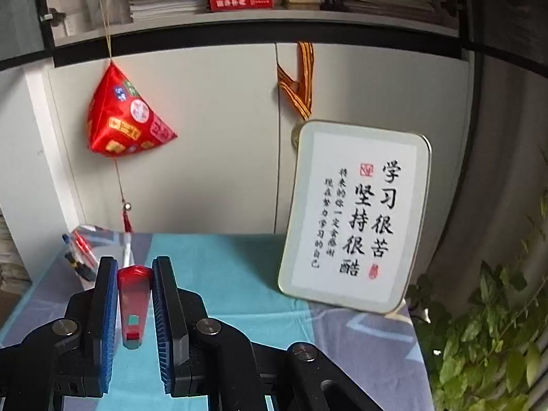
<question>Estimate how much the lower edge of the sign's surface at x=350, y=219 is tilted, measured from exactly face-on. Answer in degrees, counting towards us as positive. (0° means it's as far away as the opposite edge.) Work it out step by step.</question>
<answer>Normal (right, down, forward): [-0.17, 0.09, -0.98]
Result: -8</answer>
